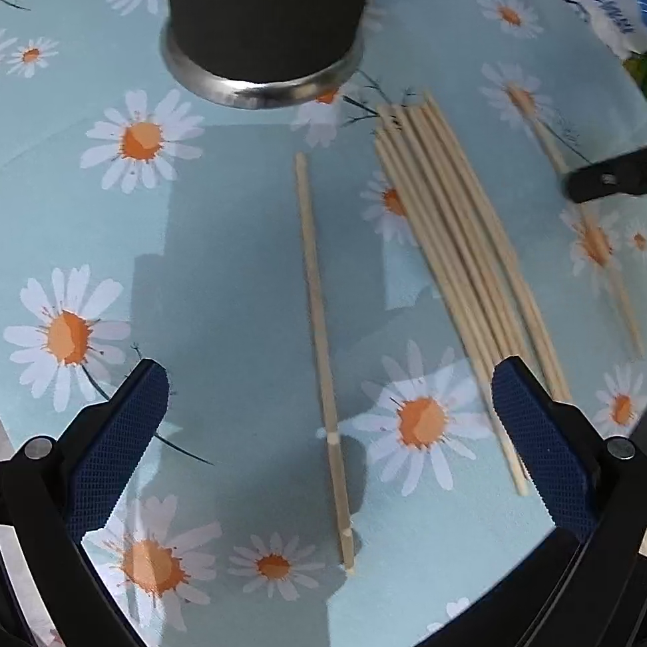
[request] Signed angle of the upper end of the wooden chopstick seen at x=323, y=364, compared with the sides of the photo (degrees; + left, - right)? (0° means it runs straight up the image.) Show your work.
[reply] Ends: upper x=300, y=152; lower x=351, y=573
Result: 7
